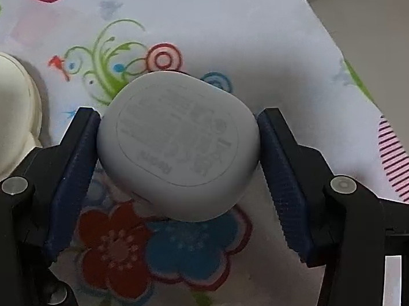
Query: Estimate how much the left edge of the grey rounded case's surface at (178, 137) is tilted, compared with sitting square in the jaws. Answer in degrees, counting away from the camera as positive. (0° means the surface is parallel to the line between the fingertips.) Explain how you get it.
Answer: Normal (right, down, forward): [0.00, -0.33, -0.94]
Line between the fingertips: [1.00, -0.01, 0.08]
Result: 4
